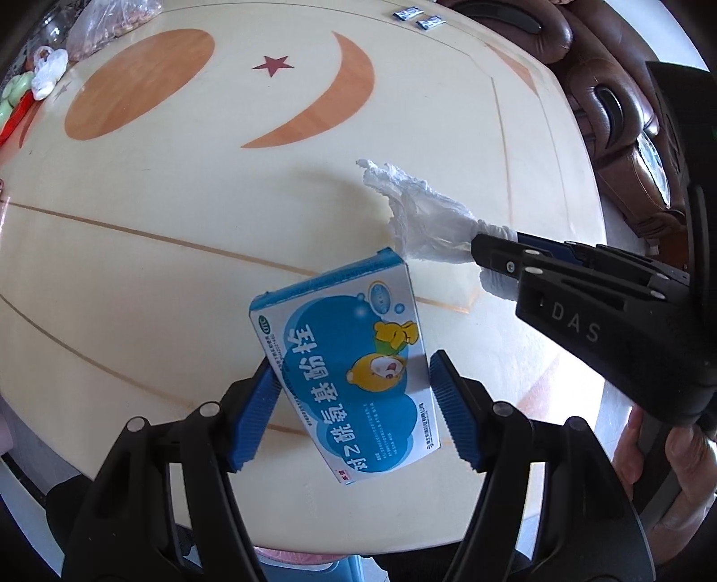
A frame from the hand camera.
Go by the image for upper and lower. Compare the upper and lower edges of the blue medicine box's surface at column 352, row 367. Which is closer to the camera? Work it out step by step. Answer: Normal (right, down, forward): [0.14, 0.27, -0.95]
Result: upper
